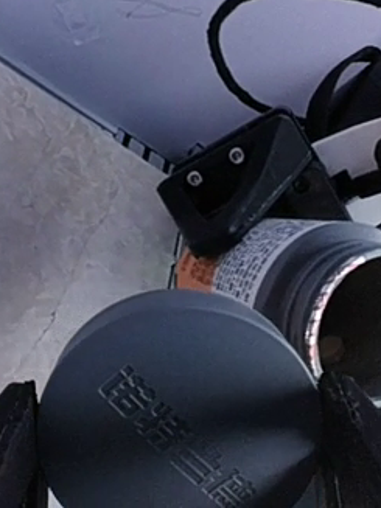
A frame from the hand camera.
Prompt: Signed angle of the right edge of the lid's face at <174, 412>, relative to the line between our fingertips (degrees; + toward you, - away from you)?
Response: -2

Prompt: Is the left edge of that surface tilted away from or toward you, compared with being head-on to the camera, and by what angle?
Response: toward by 2°

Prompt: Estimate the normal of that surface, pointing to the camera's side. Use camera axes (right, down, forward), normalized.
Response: [0.06, 0.05, -1.00]

